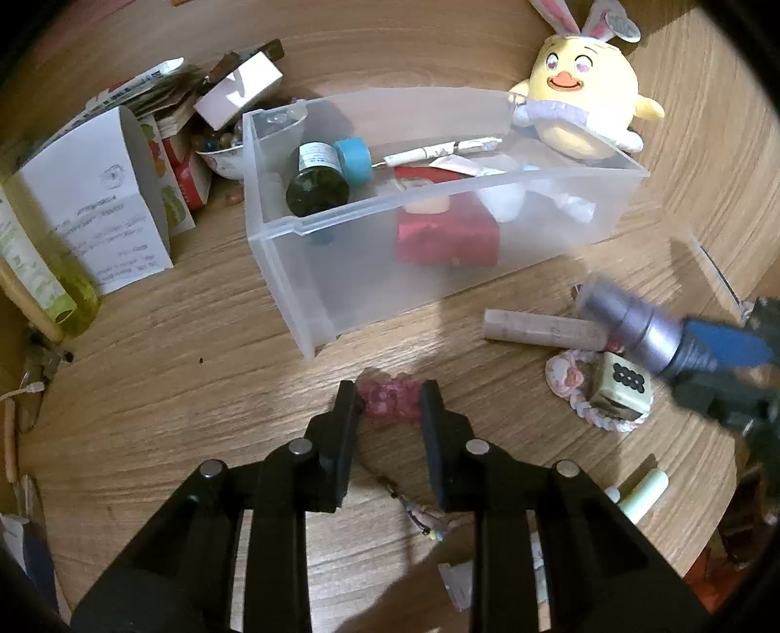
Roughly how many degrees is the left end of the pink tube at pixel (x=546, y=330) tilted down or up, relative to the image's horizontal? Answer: 7 degrees up
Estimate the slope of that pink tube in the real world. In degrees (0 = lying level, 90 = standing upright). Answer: 7 degrees
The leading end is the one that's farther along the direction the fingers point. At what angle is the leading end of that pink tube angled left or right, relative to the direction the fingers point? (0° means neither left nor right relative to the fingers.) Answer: 75 degrees left
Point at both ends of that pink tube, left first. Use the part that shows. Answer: (x=483, y=322) and (x=608, y=338)
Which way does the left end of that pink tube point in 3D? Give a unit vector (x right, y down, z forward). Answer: [-0.97, -0.12, 0.23]
